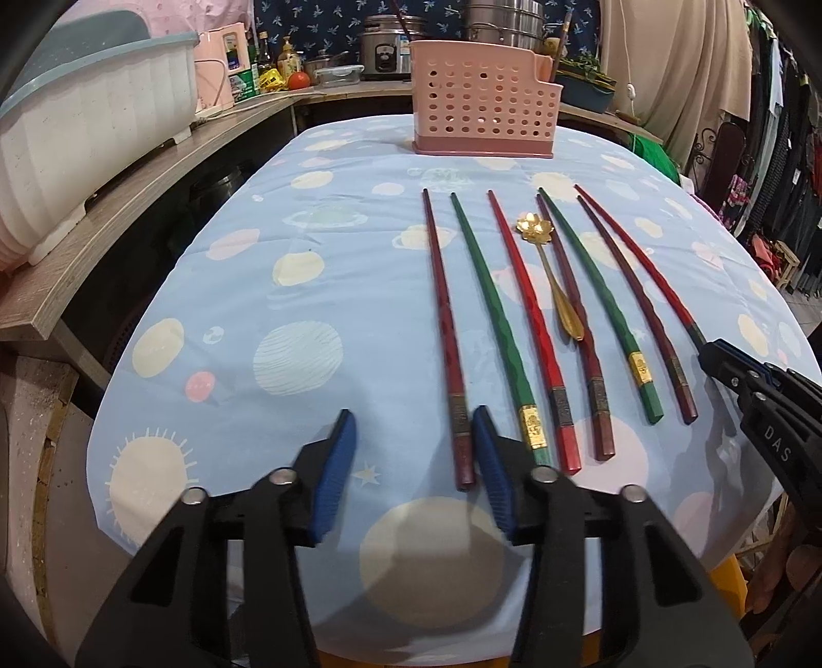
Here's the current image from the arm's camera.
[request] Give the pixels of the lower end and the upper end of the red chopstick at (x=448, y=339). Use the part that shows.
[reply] (x=467, y=490) and (x=424, y=189)
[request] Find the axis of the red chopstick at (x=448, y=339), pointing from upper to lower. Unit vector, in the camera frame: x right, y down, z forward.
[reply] x=0.04, y=0.77, z=-0.64
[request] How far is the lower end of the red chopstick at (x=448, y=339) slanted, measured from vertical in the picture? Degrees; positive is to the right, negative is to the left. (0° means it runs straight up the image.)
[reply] 8
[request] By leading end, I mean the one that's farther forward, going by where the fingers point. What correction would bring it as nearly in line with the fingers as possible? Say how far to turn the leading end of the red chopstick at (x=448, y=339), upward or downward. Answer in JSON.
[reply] {"turn": "down", "degrees": 35}
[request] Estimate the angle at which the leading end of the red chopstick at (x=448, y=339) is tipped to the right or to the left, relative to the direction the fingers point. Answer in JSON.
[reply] {"direction": "left", "degrees": 2}
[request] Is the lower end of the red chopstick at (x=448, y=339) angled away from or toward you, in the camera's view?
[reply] toward
